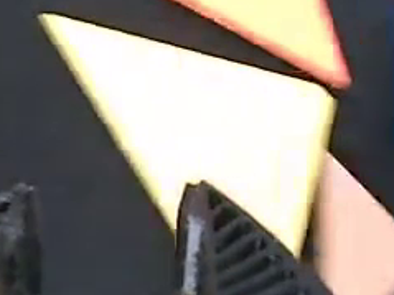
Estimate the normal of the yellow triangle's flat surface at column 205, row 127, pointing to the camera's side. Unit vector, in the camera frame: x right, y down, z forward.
x=0.16, y=-0.01, z=-0.99
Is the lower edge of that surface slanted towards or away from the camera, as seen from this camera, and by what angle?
2° towards
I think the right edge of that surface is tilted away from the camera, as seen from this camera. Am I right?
Yes
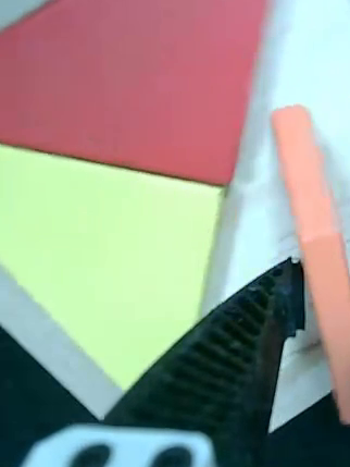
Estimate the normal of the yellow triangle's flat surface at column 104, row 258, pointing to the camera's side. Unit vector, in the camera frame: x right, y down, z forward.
x=-0.08, y=0.29, z=-0.95
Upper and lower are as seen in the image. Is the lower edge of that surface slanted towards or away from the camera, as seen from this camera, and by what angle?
20° away
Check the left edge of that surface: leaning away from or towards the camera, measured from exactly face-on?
Away
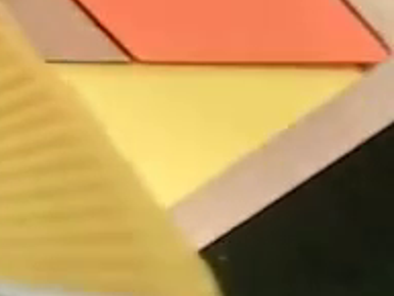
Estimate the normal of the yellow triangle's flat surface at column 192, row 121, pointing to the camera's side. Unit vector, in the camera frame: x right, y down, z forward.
x=0.37, y=0.57, z=-0.73
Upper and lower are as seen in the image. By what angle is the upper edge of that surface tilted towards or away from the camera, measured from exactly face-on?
37° towards
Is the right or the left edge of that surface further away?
Right
